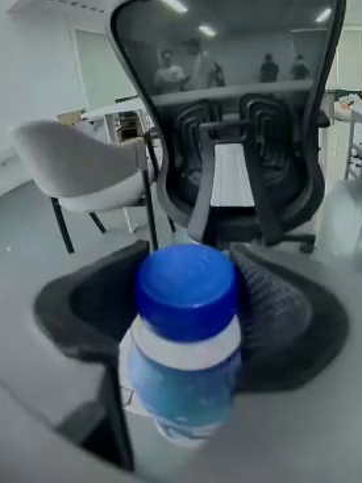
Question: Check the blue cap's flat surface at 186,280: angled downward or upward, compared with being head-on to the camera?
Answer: Up

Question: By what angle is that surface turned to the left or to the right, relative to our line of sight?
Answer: 4 degrees left

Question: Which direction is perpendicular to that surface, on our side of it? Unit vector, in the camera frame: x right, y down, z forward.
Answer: (-0.07, -0.57, -0.82)

